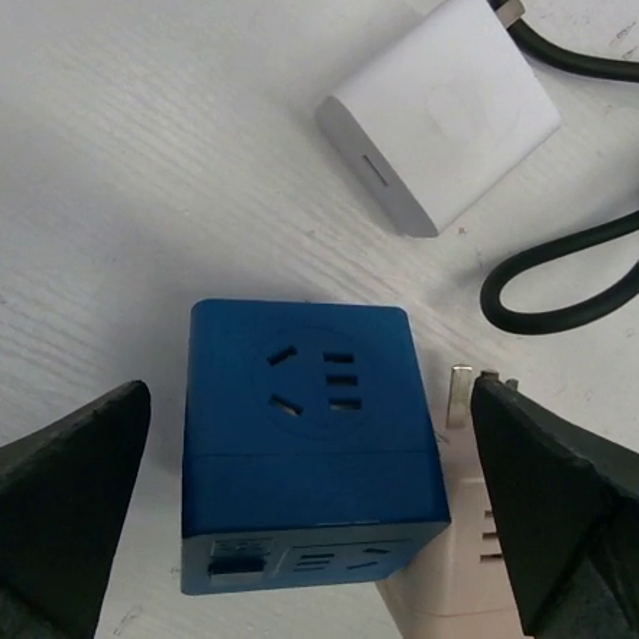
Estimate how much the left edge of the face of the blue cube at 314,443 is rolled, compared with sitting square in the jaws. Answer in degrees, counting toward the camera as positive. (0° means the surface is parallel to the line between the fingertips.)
13

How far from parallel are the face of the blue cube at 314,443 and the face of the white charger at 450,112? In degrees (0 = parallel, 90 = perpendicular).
41°

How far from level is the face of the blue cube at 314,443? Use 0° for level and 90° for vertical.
40°

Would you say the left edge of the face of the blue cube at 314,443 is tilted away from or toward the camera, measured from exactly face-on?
Toward

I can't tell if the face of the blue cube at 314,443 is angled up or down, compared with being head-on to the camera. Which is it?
Up

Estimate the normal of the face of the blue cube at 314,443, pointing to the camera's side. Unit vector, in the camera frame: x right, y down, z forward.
x=0.20, y=-0.55, z=-0.81

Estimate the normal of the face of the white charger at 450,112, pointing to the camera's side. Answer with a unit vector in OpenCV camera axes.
x=0.20, y=0.14, z=-0.97

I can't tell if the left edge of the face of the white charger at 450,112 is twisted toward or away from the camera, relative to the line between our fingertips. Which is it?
Toward

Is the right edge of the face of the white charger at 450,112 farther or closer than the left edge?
Farther

